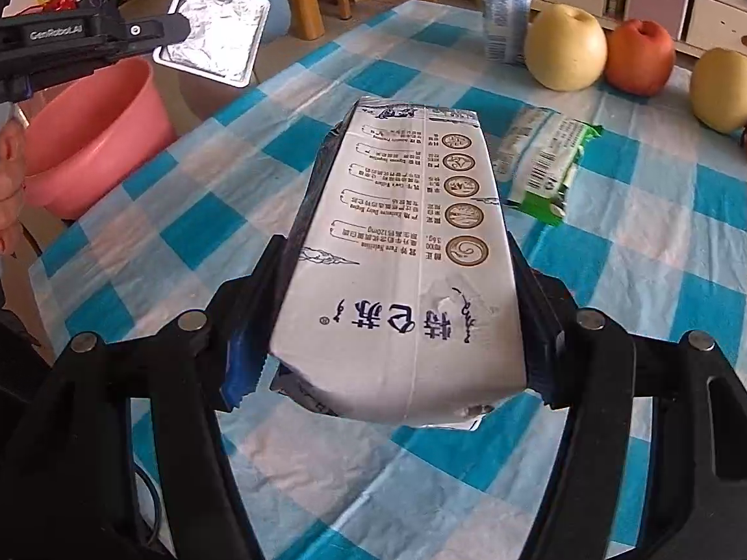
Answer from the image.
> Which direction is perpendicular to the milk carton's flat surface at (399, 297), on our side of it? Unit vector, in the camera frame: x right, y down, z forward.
[-0.01, -0.47, -0.89]
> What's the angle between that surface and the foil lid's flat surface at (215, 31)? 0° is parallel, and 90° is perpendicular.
52°
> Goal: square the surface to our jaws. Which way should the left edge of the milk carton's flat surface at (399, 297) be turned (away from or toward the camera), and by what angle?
turn it 1° away from the camera
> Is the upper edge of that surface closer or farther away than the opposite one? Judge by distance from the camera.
farther away
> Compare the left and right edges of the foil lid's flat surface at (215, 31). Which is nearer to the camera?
the left edge
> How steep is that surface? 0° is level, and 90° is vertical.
58°
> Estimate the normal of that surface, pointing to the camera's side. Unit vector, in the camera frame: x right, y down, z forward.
[0.56, 0.20, -0.80]
